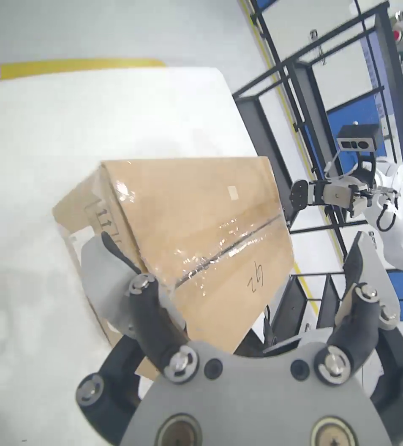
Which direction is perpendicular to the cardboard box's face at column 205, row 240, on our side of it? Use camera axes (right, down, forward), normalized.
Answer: (0.66, -0.15, -0.73)
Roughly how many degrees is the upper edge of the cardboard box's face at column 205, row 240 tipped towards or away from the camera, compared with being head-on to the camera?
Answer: 7 deg away
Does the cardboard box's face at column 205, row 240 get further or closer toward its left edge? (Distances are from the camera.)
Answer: Closer
